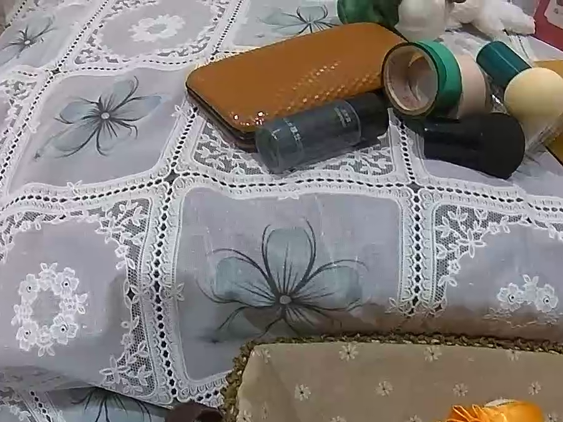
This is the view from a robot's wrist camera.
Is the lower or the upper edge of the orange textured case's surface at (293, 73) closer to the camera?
lower
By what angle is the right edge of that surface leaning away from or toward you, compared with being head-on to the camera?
away by 4 degrees
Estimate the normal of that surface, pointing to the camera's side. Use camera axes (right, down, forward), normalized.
(0.01, -0.63, -0.78)
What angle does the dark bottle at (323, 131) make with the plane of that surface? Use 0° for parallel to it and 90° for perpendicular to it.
2 degrees
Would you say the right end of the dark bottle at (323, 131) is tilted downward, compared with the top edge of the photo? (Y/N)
N
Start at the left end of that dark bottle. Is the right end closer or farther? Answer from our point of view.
farther
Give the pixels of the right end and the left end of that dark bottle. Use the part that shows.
(388, 111) and (259, 155)
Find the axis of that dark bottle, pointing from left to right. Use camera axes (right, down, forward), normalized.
(0.87, -0.40, 0.30)
